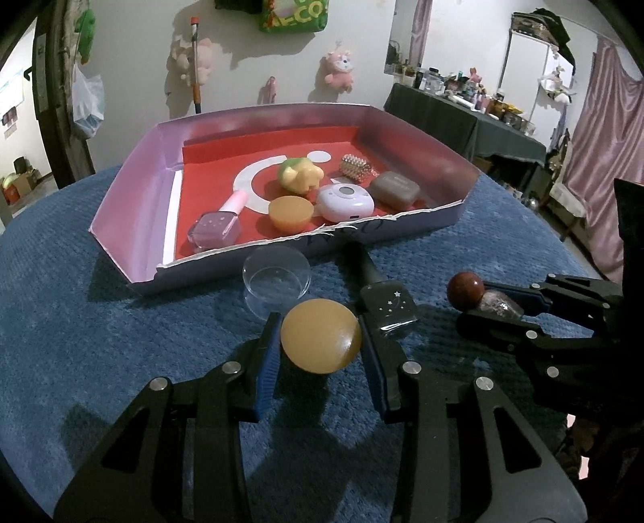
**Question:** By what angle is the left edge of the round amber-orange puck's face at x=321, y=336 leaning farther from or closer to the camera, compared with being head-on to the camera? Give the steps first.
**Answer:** Normal (right, down, forward): [0.07, -0.56, -0.83]
Result: closer by 4°

